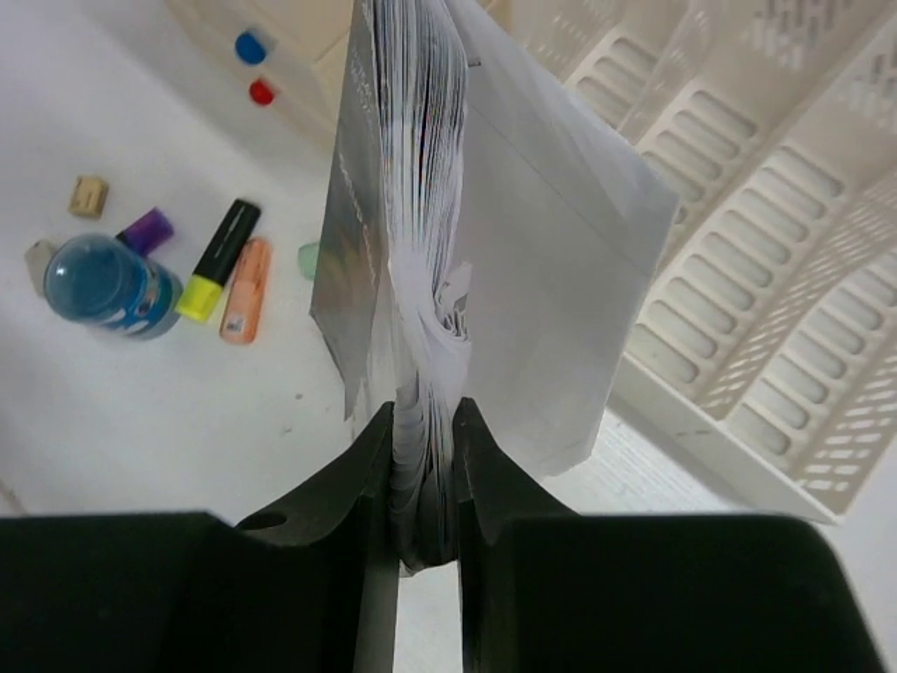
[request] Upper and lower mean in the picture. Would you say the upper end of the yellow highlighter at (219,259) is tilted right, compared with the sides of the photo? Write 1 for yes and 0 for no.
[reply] 1
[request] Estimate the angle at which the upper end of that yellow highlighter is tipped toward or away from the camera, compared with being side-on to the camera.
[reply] 7 degrees away from the camera
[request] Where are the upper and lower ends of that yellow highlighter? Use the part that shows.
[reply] (251,202) and (186,317)
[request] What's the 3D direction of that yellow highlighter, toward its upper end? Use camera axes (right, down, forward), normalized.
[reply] x=0.41, y=-0.89, z=0.18
